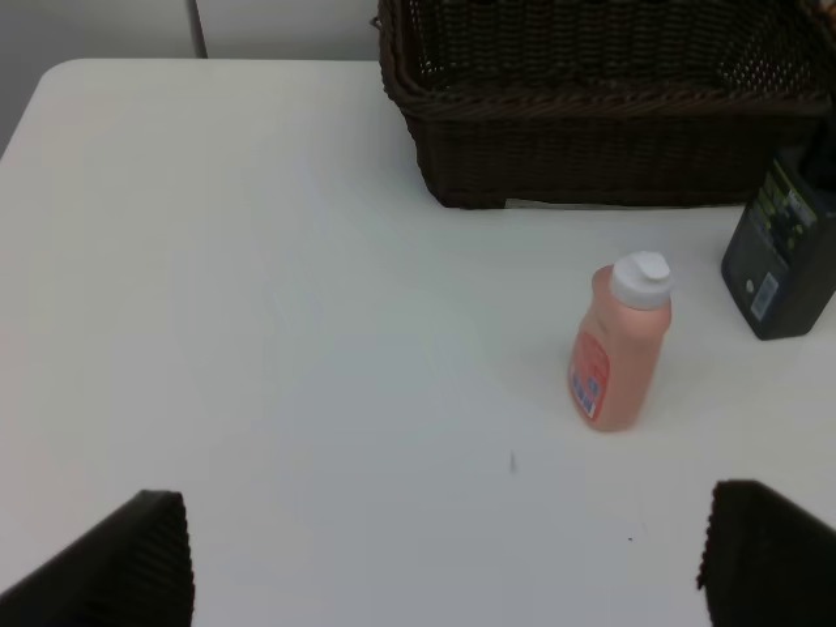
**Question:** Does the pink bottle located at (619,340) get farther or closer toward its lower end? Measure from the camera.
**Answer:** farther

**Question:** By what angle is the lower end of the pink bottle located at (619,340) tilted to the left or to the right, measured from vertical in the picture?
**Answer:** 13° to the left

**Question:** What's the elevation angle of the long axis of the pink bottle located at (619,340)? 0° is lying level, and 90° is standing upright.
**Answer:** 82°

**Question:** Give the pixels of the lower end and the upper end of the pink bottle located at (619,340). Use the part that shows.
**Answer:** (599,430) and (639,249)

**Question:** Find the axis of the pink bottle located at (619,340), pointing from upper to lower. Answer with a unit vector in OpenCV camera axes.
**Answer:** [0.01, 0.75, 0.67]

